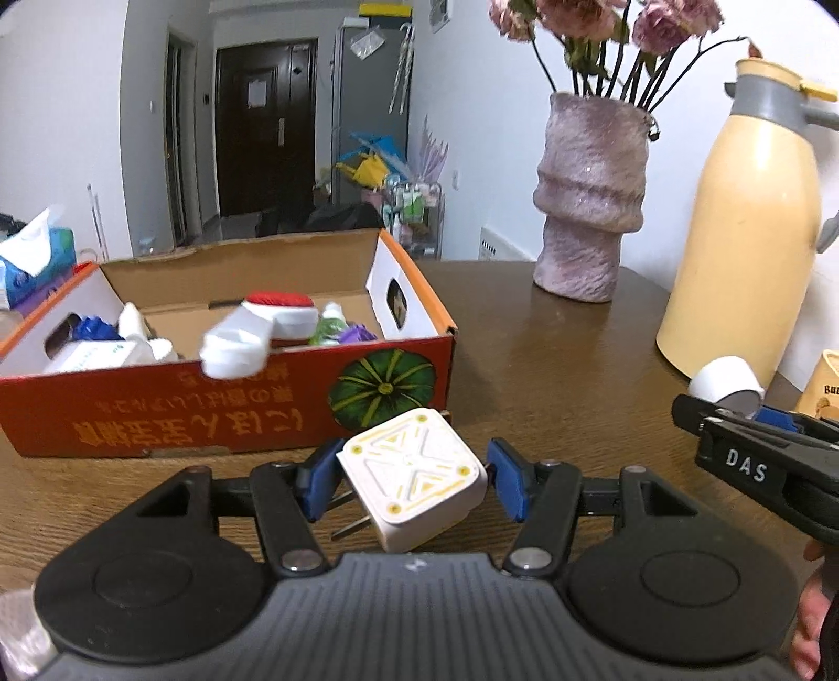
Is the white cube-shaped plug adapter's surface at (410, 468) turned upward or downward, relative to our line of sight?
Upward.
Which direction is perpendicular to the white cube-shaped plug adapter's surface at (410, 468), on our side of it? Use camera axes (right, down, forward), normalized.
[0.01, -0.83, -0.56]
